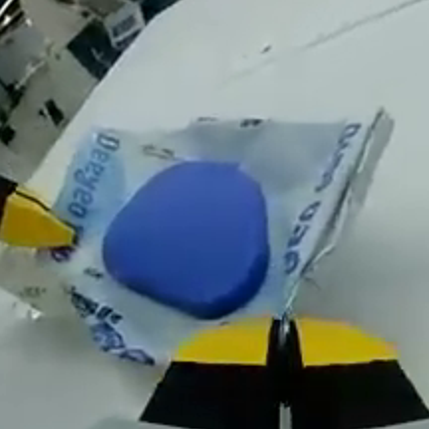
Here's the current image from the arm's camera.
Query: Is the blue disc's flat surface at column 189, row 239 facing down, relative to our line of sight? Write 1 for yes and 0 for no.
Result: 0
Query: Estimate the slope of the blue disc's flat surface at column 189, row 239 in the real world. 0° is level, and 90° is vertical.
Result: 12 degrees
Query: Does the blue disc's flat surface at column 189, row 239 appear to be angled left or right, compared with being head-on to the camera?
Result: Left
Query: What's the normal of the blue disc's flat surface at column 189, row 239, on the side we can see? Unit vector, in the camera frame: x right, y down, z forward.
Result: [-0.54, -0.47, -0.69]
